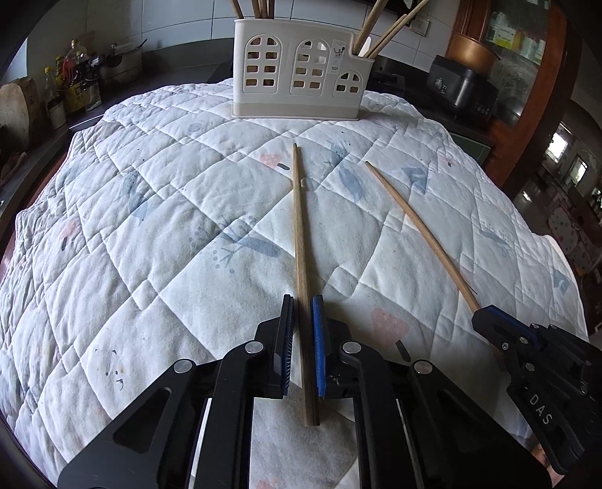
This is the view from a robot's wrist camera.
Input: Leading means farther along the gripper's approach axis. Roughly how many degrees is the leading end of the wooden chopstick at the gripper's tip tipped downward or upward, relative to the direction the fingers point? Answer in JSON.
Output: {"direction": "up", "degrees": 37}
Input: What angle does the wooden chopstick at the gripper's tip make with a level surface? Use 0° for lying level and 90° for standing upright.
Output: 1°
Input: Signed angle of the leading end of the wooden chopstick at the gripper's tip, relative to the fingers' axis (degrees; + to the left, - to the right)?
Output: 4
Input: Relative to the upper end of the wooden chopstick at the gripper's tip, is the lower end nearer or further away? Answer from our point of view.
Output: nearer
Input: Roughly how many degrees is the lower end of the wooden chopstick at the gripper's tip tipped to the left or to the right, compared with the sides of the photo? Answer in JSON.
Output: {"direction": "right", "degrees": 4}
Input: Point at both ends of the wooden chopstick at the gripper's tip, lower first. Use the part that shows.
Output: column 311, row 426 and column 294, row 143
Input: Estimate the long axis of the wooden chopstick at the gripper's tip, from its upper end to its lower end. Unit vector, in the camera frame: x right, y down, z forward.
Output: x=0.05, y=0.79, z=-0.61
